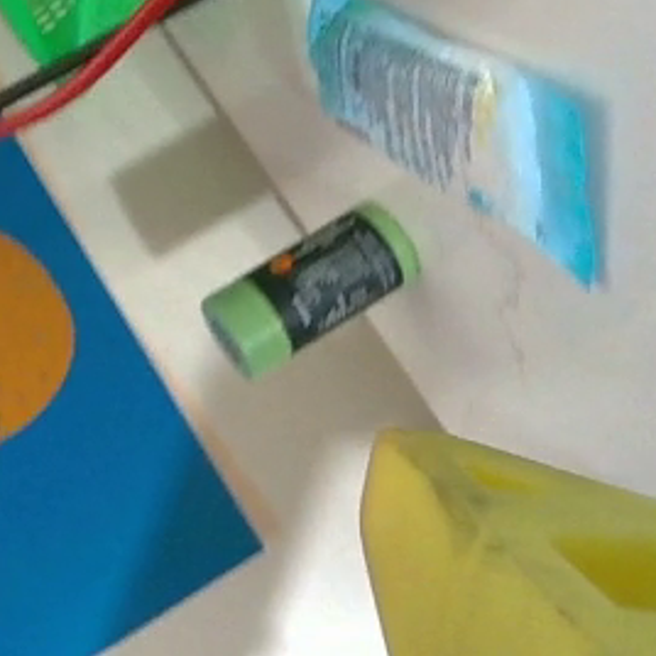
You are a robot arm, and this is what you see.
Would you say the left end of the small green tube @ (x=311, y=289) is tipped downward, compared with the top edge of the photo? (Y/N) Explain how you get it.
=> Ends: left (x=222, y=347); right (x=403, y=230)
Result: Y
